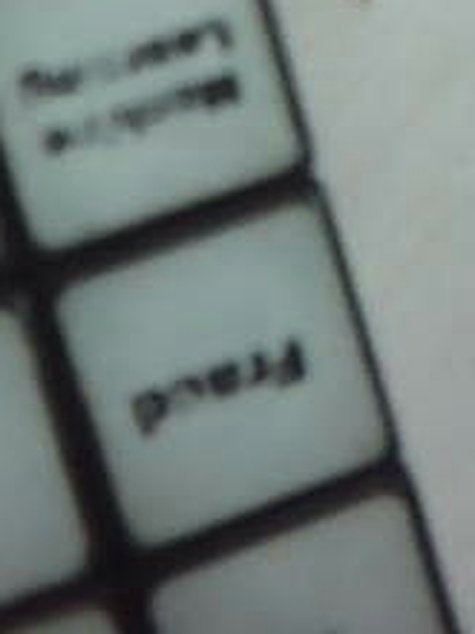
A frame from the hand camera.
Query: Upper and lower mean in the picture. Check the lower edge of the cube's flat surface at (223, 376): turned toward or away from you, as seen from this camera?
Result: Away from me.
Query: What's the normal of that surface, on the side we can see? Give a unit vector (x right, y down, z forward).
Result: [0.20, 0.33, -0.92]
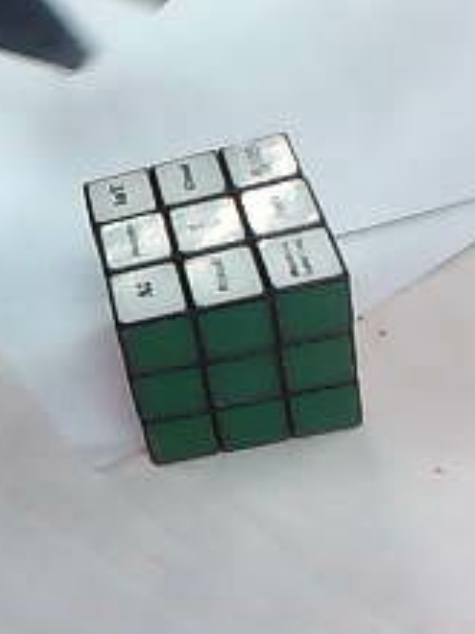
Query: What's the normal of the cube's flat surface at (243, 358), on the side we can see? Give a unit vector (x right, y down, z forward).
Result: [0.18, 0.70, -0.69]
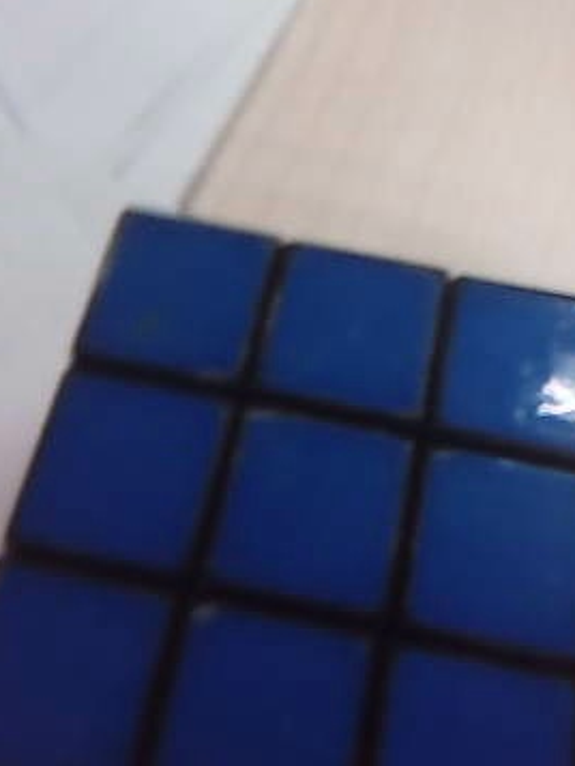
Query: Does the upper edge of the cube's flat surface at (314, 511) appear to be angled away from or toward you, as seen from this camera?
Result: Away from me.
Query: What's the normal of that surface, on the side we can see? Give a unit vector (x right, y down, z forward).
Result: [-0.04, -0.28, -0.96]
